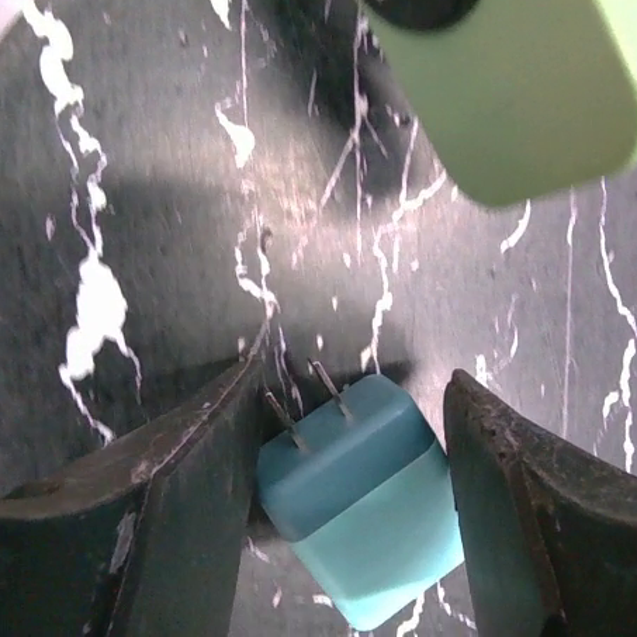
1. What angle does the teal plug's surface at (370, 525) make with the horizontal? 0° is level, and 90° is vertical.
2 degrees.
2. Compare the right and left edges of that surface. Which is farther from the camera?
Right.
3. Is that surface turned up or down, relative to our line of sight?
Down.
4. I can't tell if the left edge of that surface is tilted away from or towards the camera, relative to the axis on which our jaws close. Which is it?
Towards.
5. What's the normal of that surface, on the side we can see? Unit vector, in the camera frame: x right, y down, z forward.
x=0.24, y=0.17, z=-0.96
